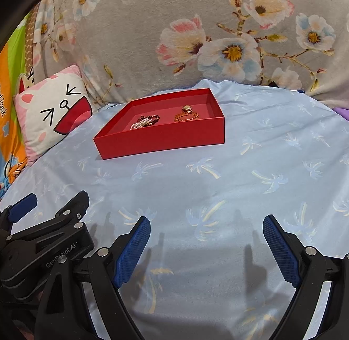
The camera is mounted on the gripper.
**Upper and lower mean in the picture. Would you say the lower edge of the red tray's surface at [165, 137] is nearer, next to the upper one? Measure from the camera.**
no

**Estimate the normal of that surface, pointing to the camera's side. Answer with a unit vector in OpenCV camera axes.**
(-0.06, 0.65, -0.76)

